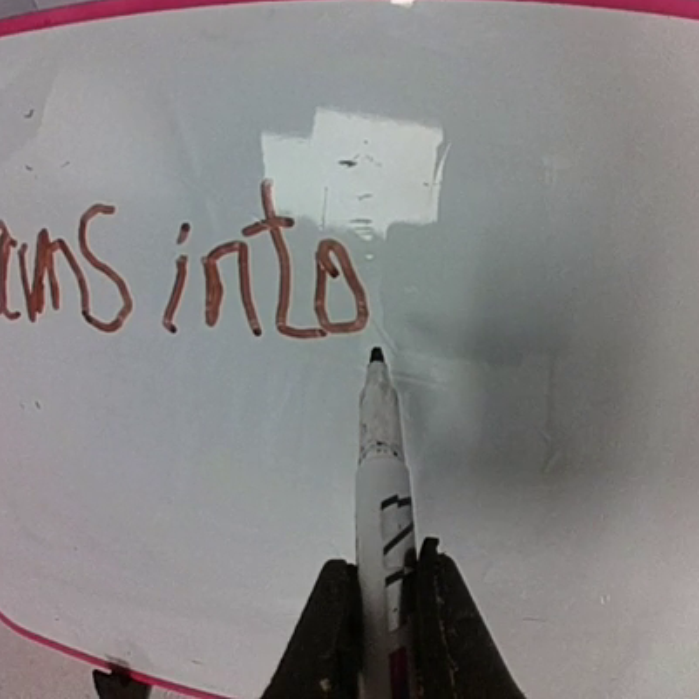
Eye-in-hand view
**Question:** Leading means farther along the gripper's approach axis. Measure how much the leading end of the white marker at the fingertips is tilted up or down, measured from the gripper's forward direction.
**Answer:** 2° up

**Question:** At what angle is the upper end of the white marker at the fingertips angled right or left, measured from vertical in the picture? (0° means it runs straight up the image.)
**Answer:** 2° left

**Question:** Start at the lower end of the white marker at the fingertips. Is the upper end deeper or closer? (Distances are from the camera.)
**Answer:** deeper

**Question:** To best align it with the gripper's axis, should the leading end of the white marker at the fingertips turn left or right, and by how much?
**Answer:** turn it 1° right

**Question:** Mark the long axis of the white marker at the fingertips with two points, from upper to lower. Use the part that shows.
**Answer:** <378, 347> and <389, 698>

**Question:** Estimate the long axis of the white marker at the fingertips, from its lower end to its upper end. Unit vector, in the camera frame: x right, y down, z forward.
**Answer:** (0.02, -0.57, 0.82)

